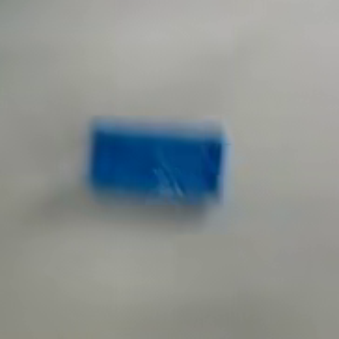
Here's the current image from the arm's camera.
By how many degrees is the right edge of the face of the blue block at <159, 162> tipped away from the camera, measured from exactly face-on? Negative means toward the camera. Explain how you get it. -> Normal (right, down, forward): (-0.06, 0.05, -1.00)
Result: -4
